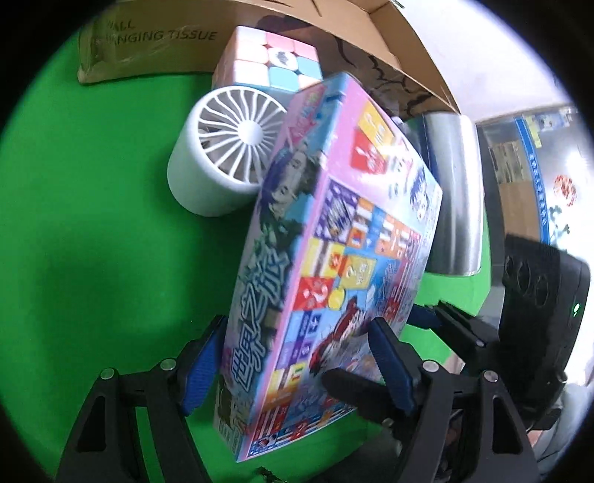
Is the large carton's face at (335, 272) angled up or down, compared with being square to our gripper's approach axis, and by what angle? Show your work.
Normal (right, down, forward): x=0.61, y=0.23, z=-0.76
Fingers: x=-0.01, y=-0.20, z=0.98
Result: Down by 4 degrees
